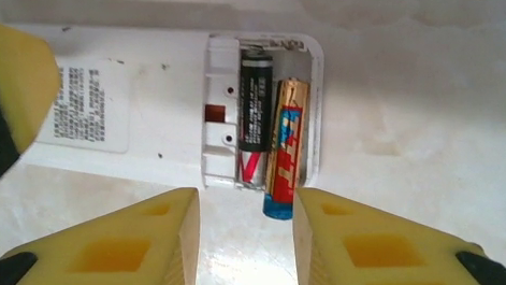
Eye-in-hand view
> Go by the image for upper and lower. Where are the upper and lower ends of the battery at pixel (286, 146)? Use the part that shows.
(296, 79) and (275, 218)
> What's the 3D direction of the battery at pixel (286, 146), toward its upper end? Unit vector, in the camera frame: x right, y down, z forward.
x=0.15, y=-0.96, z=-0.23
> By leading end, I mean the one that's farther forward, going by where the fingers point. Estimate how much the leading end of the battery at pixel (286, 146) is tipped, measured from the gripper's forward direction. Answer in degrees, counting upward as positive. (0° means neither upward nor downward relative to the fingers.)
65
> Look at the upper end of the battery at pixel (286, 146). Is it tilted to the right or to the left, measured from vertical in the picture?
Right.
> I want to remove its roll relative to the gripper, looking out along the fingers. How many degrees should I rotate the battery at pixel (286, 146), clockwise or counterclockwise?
Turn it CCW by 9°.
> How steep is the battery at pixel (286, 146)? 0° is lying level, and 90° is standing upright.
3°.
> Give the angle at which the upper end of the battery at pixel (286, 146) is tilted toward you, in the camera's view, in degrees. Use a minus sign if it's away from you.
13
